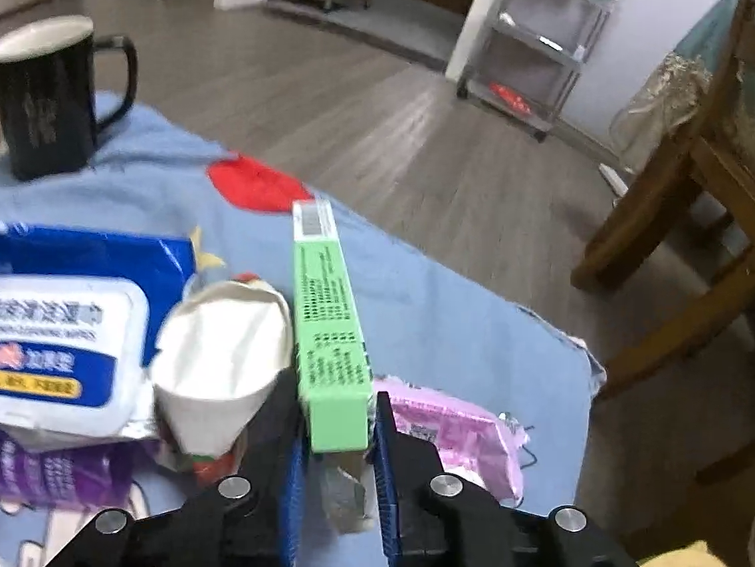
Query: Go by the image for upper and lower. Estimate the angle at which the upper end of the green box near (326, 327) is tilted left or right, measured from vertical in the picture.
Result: Left by 8°.
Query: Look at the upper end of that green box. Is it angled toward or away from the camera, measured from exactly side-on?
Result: Away.
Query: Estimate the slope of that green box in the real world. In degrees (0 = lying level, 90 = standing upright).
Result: 17°.
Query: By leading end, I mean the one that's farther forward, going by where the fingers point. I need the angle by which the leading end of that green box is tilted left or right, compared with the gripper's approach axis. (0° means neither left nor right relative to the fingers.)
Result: Left by 7°.
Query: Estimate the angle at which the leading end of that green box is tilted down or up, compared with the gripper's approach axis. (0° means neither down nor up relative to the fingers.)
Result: Up by 22°.
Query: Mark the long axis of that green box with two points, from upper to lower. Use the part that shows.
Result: (310, 201) and (344, 453)
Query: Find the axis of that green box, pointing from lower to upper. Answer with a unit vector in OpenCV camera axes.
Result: [-0.18, -0.55, 0.82]
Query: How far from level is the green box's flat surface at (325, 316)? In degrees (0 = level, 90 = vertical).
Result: 22°.
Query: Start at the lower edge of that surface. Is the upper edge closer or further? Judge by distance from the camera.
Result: Further.
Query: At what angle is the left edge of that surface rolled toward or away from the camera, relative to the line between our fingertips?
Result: Away by 2°.
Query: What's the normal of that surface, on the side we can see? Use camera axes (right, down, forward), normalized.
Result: [0.02, -0.84, -0.54]
